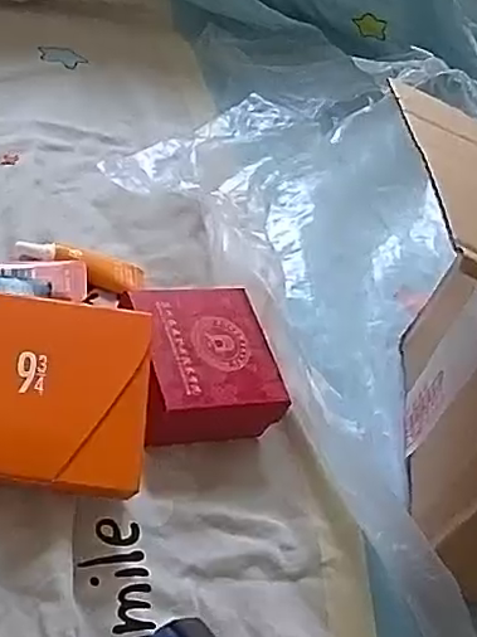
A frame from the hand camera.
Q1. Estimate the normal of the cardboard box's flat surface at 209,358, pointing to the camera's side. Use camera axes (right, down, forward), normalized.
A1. (0.39, -0.61, -0.69)

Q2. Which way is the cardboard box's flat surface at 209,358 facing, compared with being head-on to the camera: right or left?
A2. Right.

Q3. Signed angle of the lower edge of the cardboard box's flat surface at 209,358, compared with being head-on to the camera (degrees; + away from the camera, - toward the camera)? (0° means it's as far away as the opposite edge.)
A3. -38

